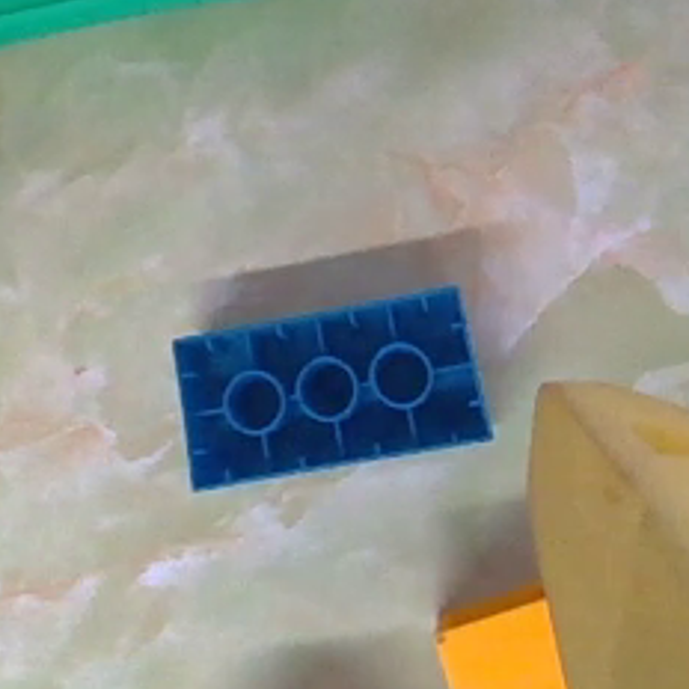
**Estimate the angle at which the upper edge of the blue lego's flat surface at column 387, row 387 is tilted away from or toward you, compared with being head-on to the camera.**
away from me by 3°

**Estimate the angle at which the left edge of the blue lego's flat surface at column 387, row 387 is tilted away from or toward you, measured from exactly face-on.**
away from me by 8°

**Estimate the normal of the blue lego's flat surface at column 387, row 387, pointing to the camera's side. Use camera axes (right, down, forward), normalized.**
(-0.17, -0.08, -0.98)

